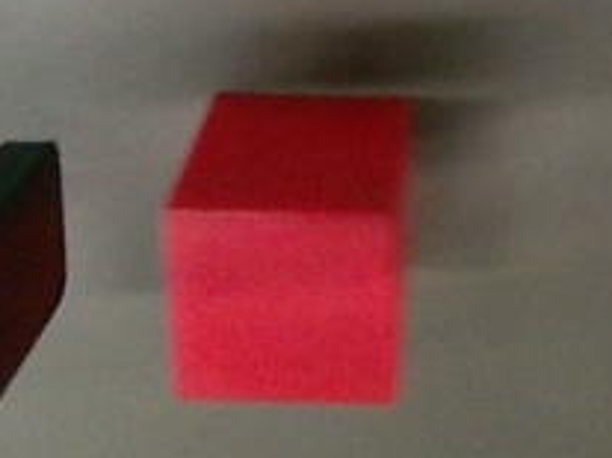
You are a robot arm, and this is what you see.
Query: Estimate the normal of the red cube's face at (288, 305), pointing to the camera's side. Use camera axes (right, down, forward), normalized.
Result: (-0.12, 0.54, -0.83)
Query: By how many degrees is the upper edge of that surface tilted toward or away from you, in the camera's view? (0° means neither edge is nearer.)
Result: Toward by 36 deg.
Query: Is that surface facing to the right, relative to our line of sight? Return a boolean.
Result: False
